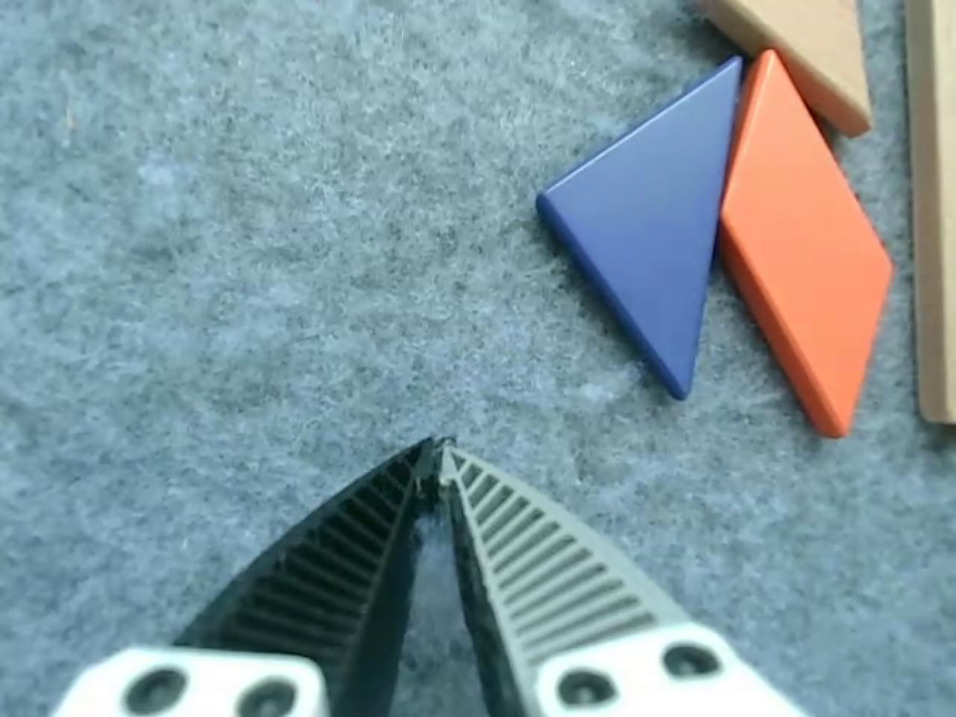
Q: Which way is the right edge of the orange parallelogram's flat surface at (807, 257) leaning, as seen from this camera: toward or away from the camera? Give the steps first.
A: Normal (right, down, forward): x=0.07, y=-0.03, z=-1.00
Result: Away.
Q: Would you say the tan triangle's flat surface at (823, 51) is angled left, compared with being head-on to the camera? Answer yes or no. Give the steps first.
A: Normal (right, down, forward): x=0.09, y=-0.02, z=-1.00
Result: No.
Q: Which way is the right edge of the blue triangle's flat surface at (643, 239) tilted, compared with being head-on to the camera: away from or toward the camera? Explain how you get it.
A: Normal (right, down, forward): x=0.08, y=0.02, z=-1.00
Result: Away.
